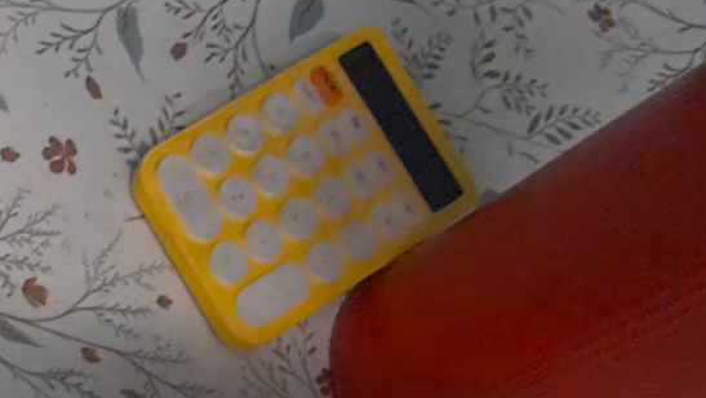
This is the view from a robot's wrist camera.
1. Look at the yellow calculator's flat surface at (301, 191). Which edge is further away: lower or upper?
the upper edge
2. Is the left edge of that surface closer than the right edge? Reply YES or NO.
YES
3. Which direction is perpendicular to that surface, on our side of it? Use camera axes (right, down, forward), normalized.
[0.66, -0.48, -0.57]
